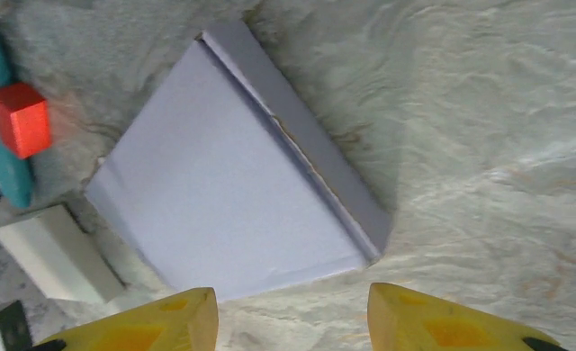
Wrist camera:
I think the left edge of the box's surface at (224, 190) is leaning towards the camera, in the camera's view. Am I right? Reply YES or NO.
NO
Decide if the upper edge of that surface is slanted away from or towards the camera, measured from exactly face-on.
Towards.
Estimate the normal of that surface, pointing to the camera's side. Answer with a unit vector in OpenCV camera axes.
(-0.48, 0.50, -0.73)
